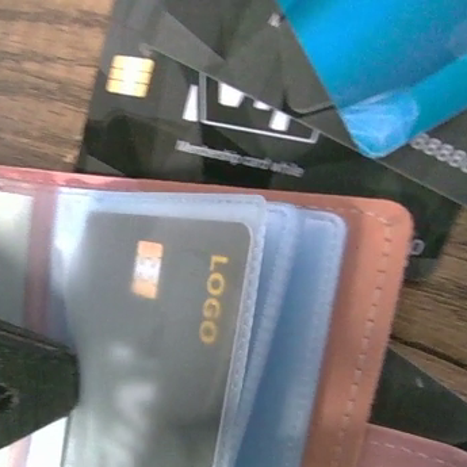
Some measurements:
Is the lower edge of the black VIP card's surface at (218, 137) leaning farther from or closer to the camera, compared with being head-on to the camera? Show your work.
Normal (right, down, forward): x=-0.38, y=-0.09, z=-0.92
Result: closer to the camera
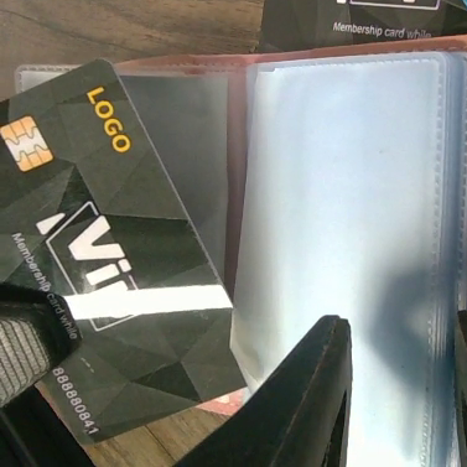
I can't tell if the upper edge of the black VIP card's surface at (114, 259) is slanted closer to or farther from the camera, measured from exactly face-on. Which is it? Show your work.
Normal (right, down, forward): x=-0.31, y=0.26, z=-0.91
Result: closer to the camera
